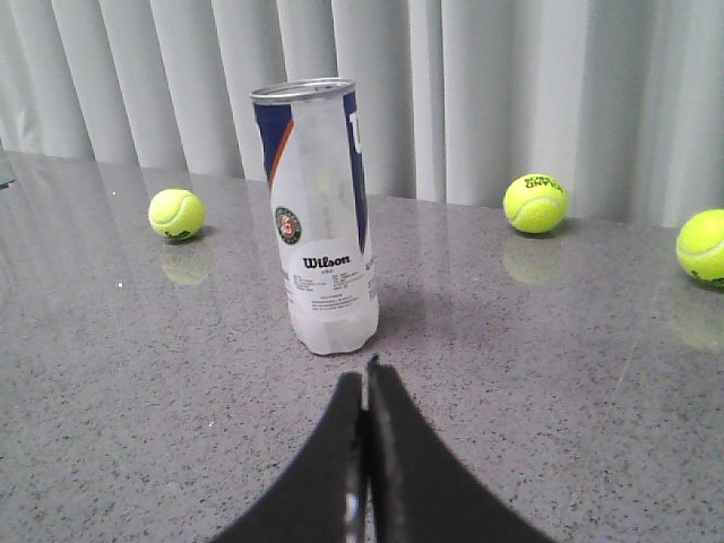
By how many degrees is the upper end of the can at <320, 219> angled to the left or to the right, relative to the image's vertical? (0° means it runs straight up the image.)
to the left by 7 degrees

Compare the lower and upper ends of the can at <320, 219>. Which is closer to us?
the upper end

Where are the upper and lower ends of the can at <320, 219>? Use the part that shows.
<302, 80> and <337, 353>

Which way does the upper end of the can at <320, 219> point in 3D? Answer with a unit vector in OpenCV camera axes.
x=-0.08, y=-0.86, z=-0.51

